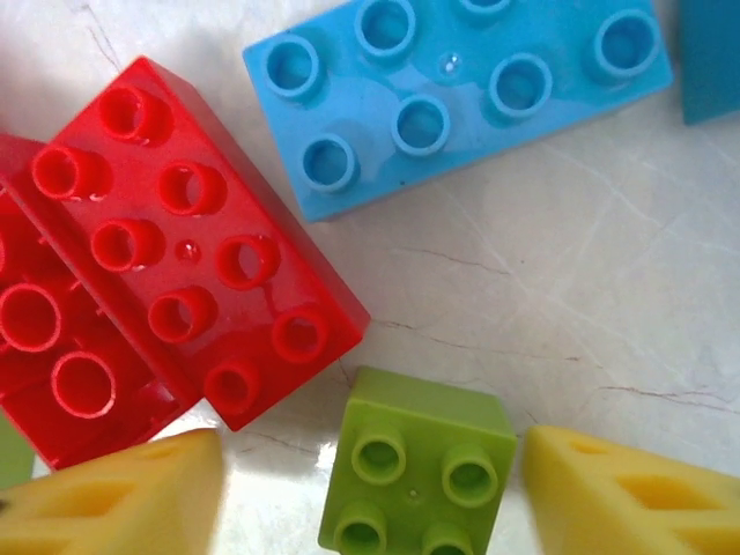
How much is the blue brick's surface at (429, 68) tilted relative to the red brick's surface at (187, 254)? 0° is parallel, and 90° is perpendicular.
2°.
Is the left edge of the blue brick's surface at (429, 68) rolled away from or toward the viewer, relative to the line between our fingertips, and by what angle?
Away by 5°.
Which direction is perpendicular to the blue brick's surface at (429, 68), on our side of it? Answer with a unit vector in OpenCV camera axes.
x=-0.08, y=0.17, z=-0.98
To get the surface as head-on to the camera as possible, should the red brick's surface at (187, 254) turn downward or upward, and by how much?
Turn it up by 5°.
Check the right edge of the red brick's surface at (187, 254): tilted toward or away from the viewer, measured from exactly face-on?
Toward.
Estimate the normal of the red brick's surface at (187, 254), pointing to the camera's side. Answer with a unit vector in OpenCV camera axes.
x=-0.07, y=0.13, z=-0.99
